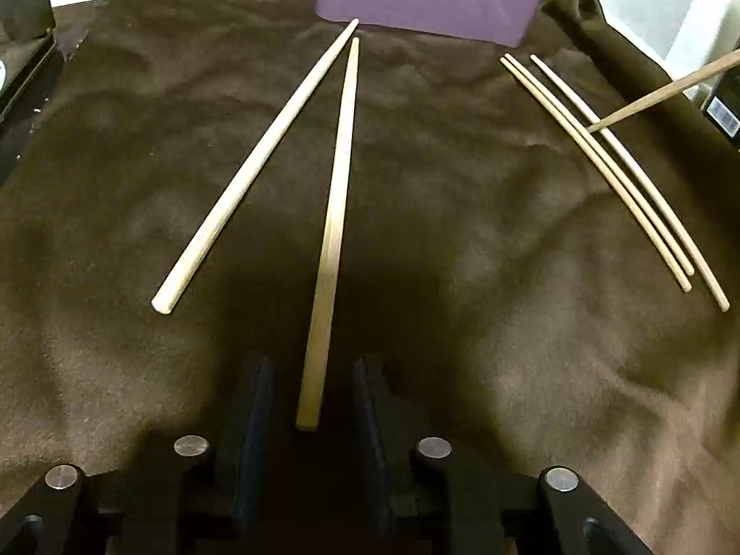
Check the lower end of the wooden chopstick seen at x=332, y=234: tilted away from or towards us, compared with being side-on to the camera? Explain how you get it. Ends: lower x=306, y=431; upper x=355, y=37
Axis, upper to lower (right, down, forward): [-0.05, 0.83, -0.56]
Result: Towards us
